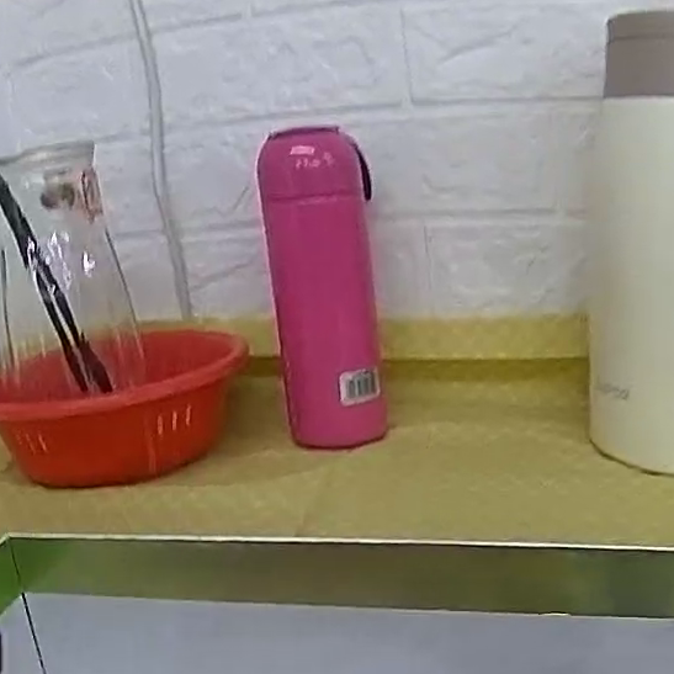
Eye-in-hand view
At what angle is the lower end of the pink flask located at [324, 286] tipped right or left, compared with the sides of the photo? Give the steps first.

Ends: lower [338, 447]; upper [307, 127]
Result: Right by 6°

